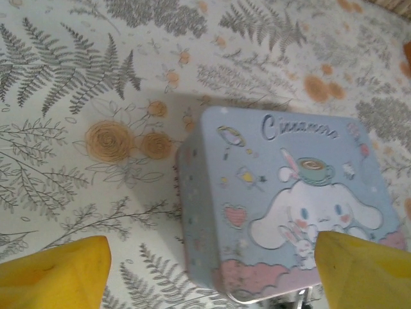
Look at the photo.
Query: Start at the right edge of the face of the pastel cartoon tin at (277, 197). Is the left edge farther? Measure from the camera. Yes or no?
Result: no
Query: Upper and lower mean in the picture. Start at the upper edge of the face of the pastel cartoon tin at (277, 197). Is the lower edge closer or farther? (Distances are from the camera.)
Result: closer
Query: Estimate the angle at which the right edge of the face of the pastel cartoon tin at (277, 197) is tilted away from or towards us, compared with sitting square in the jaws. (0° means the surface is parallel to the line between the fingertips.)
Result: away from us by 23 degrees
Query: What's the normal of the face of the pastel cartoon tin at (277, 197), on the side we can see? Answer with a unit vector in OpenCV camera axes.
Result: x=0.36, y=-0.34, z=-0.87
